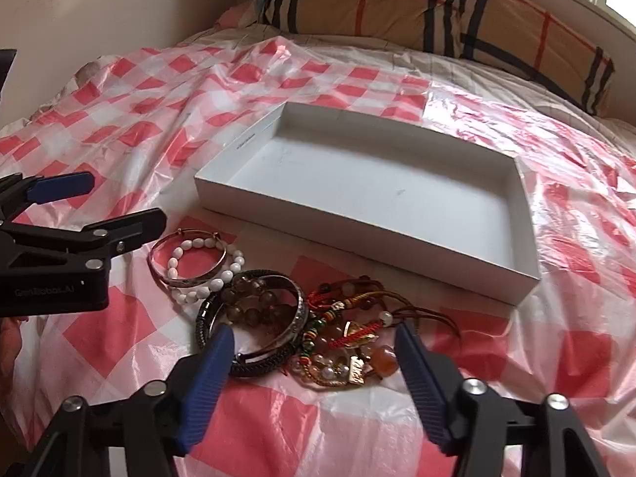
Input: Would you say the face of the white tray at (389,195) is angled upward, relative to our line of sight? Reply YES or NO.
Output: YES
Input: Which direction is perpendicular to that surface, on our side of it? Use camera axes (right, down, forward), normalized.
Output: (0.01, -0.65, -0.76)
